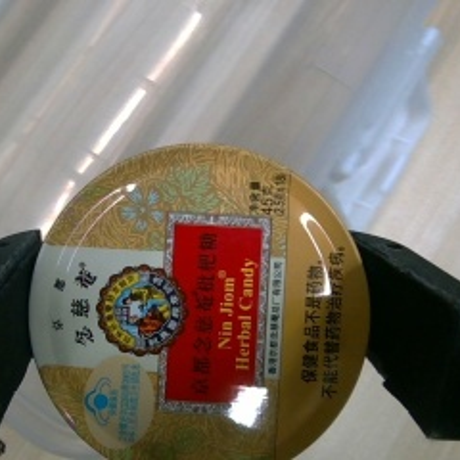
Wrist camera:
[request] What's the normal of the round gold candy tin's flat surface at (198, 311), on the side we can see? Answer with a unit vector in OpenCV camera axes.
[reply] [0.14, -0.01, -0.99]
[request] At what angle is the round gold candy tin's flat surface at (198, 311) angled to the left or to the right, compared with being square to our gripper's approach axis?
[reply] 2 degrees left
